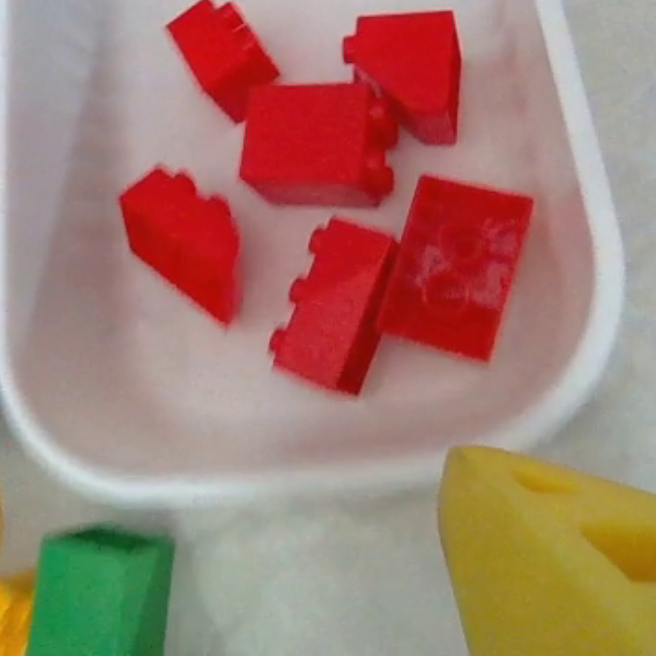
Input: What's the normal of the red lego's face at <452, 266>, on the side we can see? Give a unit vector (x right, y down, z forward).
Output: (-0.25, -0.12, -0.96)
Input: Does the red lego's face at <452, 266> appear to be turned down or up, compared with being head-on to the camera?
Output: up
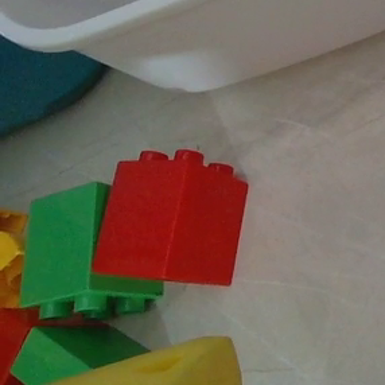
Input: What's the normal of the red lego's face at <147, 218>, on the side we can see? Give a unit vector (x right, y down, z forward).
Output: (-0.65, -0.24, -0.72)
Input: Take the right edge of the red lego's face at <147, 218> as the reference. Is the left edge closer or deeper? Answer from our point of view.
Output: deeper
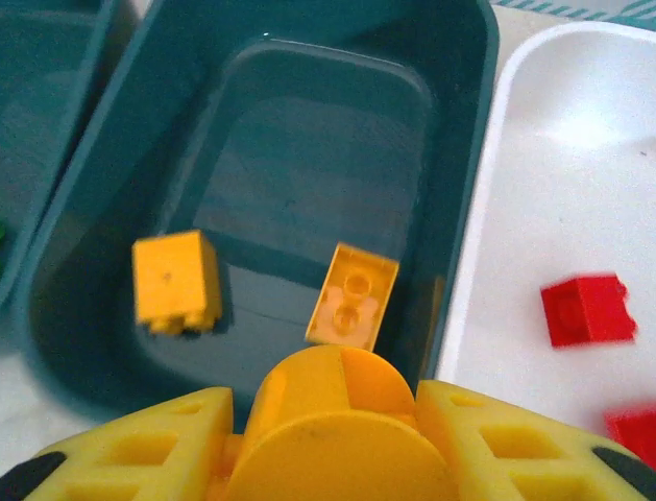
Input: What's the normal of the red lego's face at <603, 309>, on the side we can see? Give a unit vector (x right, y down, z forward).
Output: (-0.01, -0.27, -0.96)
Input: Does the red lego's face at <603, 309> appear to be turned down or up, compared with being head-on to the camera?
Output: up
